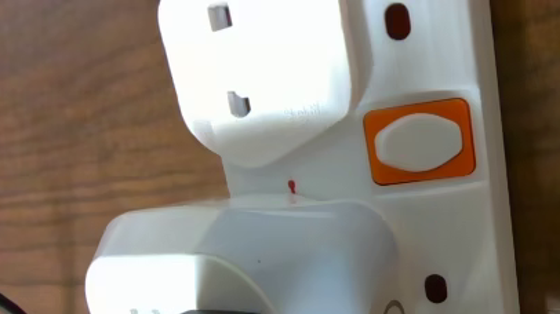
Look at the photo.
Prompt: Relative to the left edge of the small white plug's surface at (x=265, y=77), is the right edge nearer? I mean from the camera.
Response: Yep.

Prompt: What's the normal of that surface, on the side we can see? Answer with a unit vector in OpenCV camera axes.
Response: [-0.63, 0.14, -0.76]

